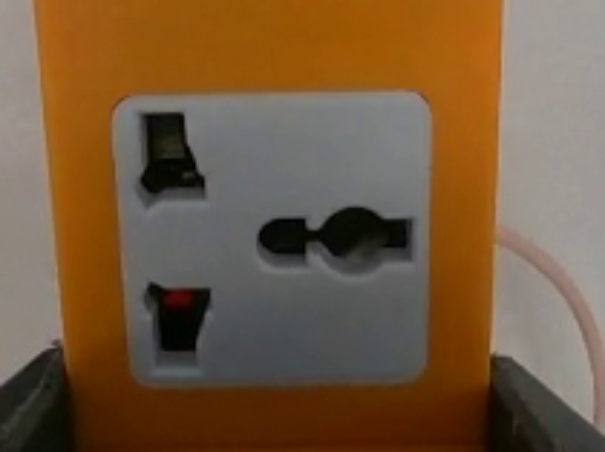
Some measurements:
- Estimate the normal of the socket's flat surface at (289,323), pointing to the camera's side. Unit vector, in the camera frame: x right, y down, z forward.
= [0.02, 0.28, -0.96]
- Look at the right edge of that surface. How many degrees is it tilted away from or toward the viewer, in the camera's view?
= 1 degree away
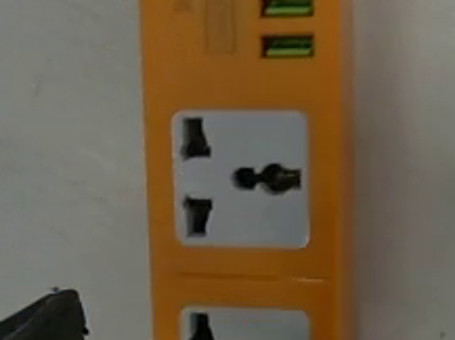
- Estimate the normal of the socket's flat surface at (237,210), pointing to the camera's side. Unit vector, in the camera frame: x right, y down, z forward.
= [-0.24, 0.11, -0.96]
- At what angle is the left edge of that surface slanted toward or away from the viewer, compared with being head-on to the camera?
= 13 degrees away
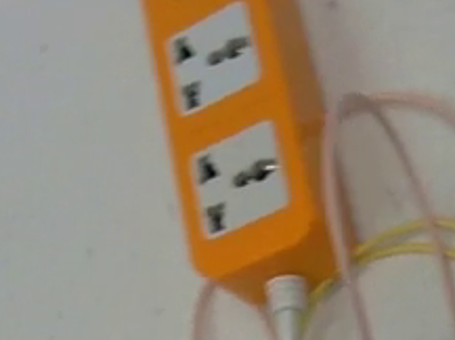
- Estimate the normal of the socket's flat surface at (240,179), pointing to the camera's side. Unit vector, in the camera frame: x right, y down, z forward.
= [-0.51, -0.38, -0.77]
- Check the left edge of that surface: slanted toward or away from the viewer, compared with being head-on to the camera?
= away
